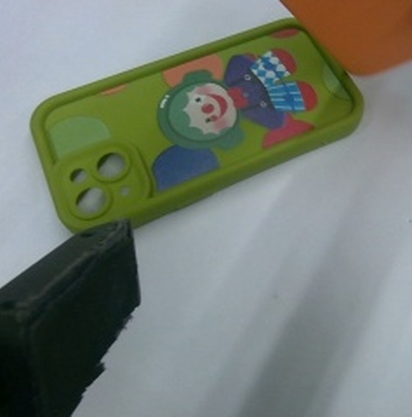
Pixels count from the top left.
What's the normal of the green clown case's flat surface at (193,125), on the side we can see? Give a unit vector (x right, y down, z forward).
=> x=-0.13, y=-0.37, z=-0.92
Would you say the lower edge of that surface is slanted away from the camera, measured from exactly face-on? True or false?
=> false
